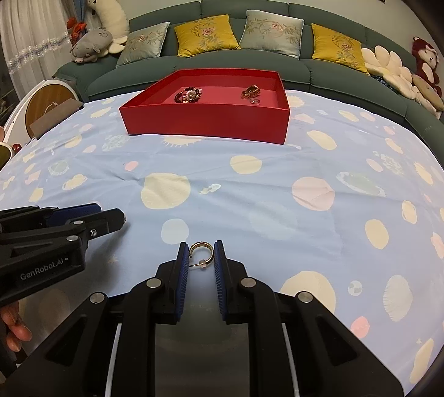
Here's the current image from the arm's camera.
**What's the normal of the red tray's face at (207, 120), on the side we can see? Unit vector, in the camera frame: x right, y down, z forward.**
[-0.22, 0.76, -0.61]

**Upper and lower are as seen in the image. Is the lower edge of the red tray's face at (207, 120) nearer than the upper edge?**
nope

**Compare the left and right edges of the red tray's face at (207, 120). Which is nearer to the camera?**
right

